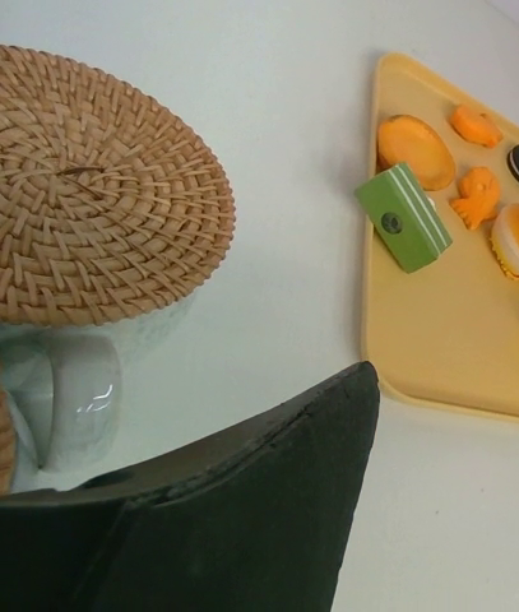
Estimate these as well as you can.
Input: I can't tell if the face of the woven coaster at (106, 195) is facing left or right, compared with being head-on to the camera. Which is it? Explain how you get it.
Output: Normal (right, down, forward): (0.34, -0.42, -0.84)
Result: Right.
